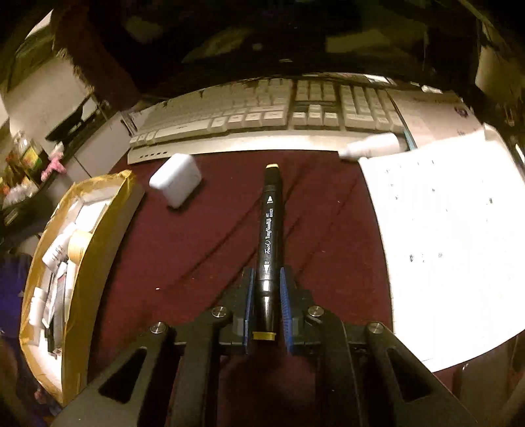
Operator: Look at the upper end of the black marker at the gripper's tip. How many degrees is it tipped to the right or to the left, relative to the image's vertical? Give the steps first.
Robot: Ends: upper (273, 163); lower (265, 340)
Result: To the right by 3 degrees
